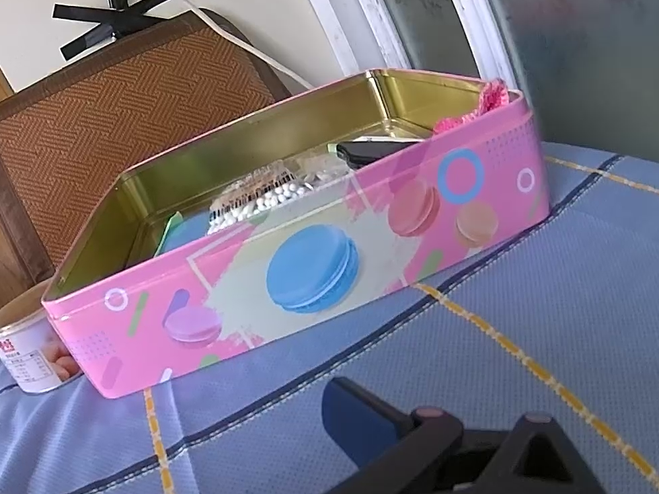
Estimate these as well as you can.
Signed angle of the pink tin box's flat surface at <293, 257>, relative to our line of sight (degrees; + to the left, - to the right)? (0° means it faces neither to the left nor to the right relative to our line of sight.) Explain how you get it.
Normal (right, down, forward): [0.20, 0.35, -0.91]
Result: -9
